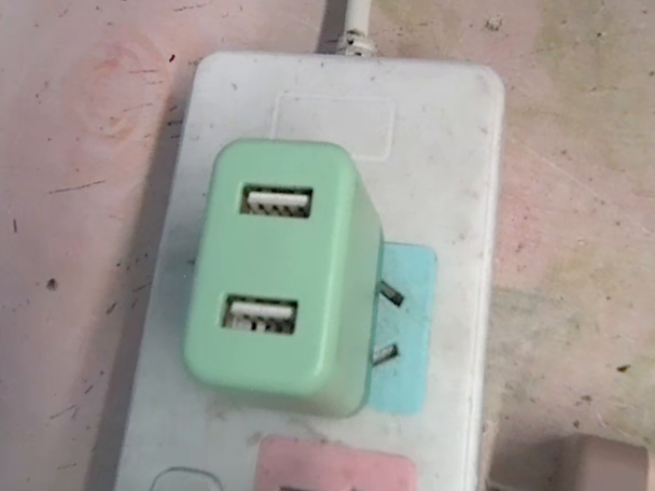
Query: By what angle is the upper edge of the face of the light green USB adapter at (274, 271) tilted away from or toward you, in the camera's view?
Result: 13° away
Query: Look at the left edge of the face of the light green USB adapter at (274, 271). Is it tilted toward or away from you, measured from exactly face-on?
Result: away
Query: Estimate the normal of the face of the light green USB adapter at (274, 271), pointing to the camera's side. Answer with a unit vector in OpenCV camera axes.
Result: [-0.15, -0.25, -0.96]
